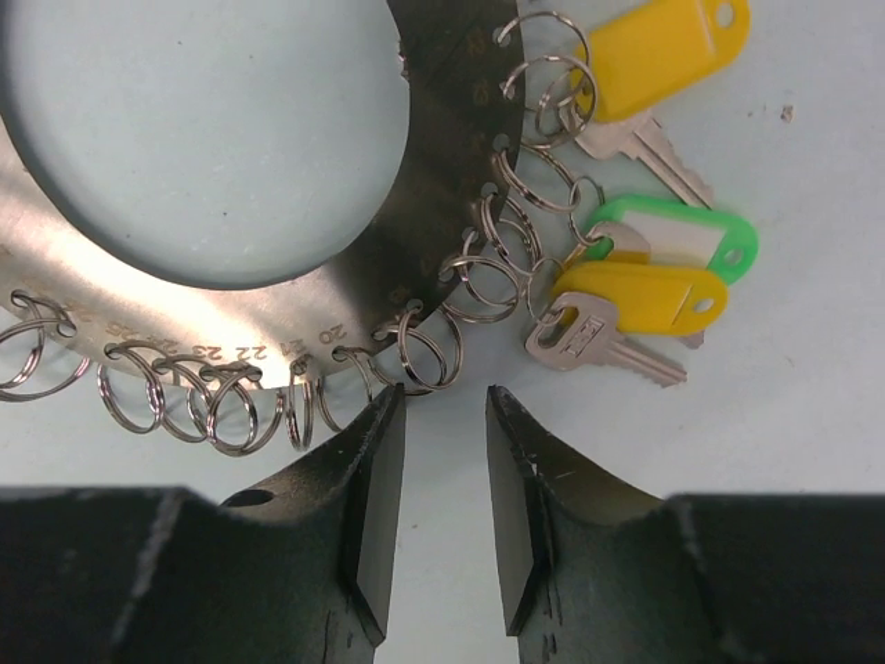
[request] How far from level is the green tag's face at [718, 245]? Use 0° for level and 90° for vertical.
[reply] 10 degrees.
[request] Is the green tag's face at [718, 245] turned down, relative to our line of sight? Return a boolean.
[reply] True
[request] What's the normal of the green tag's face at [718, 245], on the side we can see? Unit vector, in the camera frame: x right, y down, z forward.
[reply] (-0.03, 0.37, -0.93)
